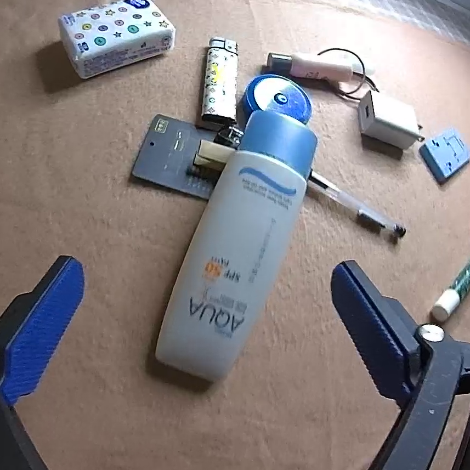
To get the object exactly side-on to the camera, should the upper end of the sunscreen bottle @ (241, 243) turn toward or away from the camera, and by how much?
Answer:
turn it toward the camera by 11 deg
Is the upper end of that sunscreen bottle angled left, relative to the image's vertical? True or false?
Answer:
false
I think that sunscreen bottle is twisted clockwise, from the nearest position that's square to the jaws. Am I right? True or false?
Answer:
true
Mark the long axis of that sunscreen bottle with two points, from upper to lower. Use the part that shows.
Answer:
(293, 109) and (182, 373)
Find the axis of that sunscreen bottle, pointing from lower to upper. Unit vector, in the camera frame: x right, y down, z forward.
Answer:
x=0.38, y=-0.91, z=0.18
